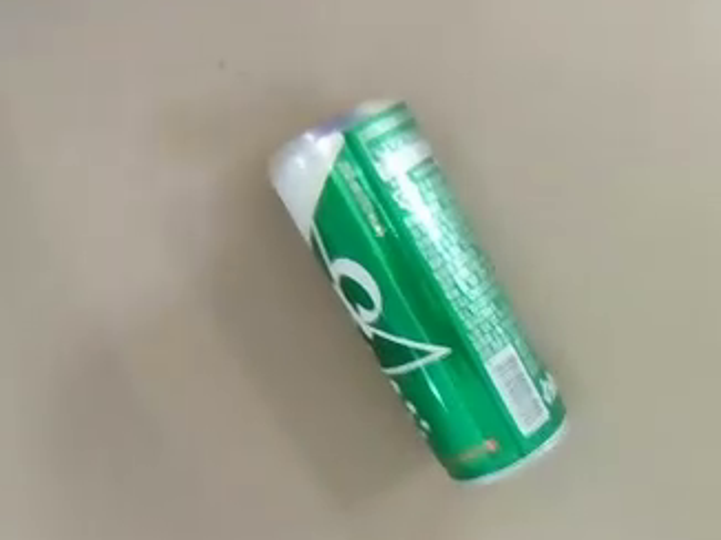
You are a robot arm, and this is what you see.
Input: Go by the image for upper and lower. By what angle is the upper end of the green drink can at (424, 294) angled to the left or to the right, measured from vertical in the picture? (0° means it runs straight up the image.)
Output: To the left by 27°
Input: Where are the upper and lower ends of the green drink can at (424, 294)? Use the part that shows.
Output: (332, 118) and (515, 470)
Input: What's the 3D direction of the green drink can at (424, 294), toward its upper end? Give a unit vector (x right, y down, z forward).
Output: [-0.47, -0.88, -0.05]
